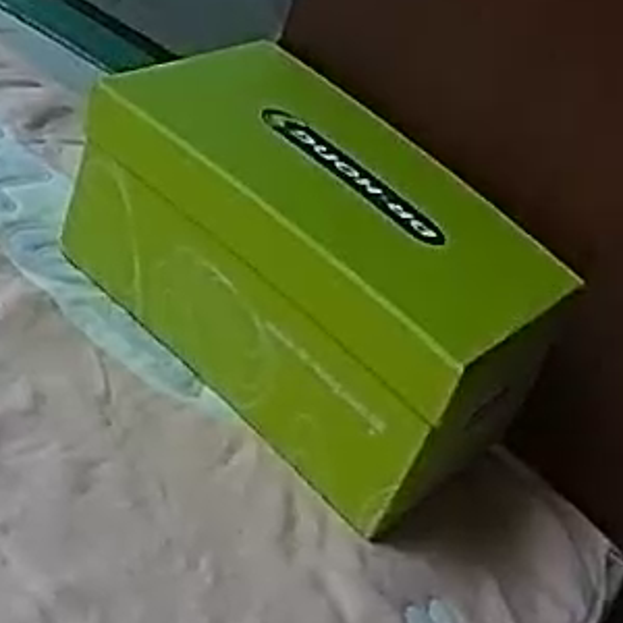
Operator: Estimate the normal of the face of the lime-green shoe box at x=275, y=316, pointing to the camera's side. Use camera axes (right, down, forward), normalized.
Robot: (-0.55, 0.24, -0.80)
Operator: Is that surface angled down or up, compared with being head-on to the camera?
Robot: down
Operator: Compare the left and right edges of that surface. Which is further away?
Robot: the left edge
